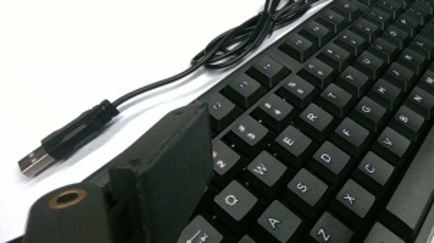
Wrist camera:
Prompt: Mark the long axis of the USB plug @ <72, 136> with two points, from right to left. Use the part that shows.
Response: <113, 104> and <23, 172>

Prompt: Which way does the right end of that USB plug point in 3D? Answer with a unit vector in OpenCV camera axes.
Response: [0.68, -0.68, 0.28]

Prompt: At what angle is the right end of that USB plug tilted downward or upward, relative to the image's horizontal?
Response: 37 deg upward

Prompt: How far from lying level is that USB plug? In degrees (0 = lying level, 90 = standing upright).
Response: 6 deg

